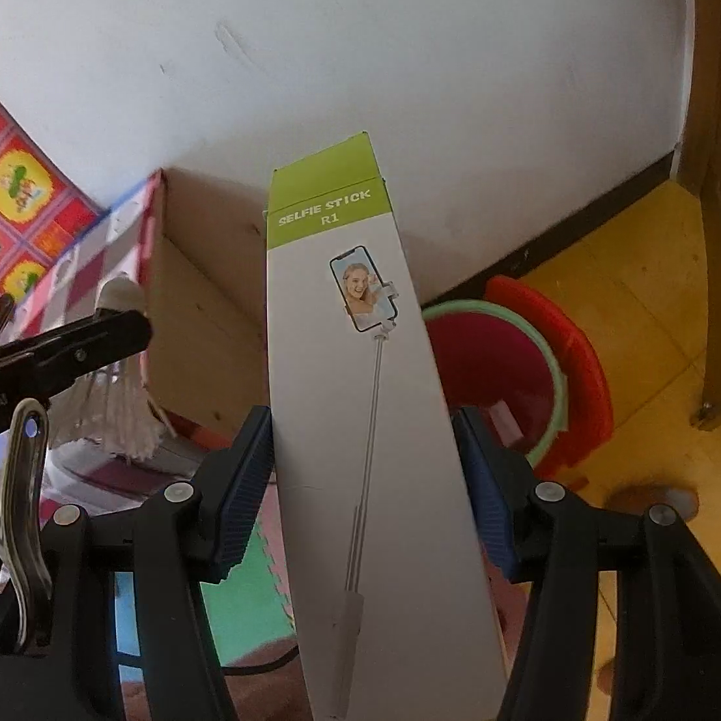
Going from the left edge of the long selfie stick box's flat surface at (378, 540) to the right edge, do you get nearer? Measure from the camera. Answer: yep
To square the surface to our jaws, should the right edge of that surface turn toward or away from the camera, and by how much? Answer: turn it away from the camera by 14°
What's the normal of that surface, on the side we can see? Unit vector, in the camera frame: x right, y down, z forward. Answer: [-0.25, -0.51, -0.83]
